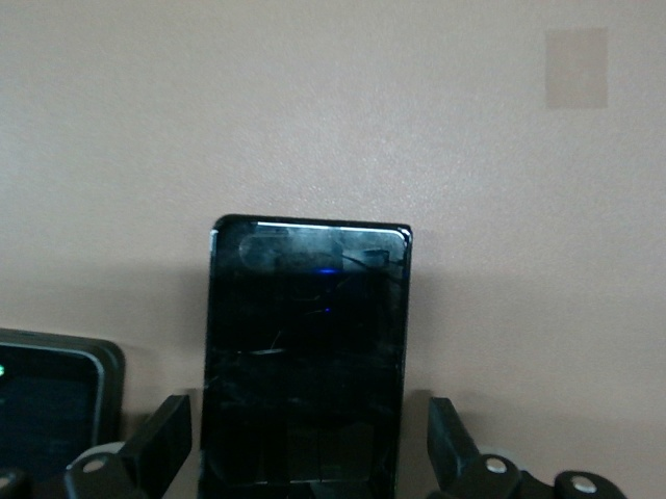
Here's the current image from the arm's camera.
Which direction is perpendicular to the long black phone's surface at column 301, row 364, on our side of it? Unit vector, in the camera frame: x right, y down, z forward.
(0.01, 0.02, -1.00)
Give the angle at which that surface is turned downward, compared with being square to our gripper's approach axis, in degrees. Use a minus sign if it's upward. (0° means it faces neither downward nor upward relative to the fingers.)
-3
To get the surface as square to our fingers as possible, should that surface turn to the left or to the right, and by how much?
Turn it 1° to the left
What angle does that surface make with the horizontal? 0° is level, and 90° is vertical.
1°
